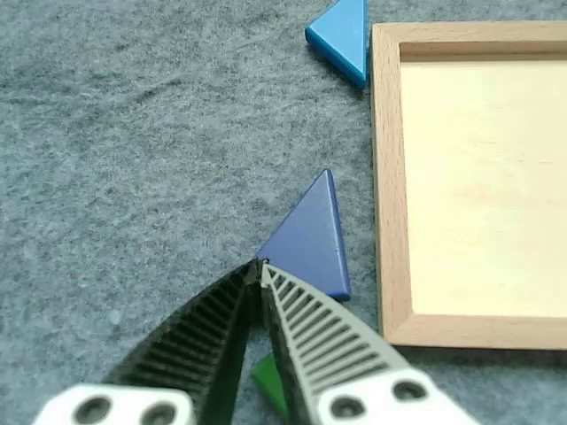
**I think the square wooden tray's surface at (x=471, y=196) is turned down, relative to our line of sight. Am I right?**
No

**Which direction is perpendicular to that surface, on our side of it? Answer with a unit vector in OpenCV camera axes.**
[-0.03, -0.25, -0.97]

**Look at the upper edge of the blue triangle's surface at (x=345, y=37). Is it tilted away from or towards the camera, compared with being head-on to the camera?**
Away

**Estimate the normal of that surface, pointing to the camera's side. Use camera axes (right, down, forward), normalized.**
[-0.07, -0.26, -0.96]

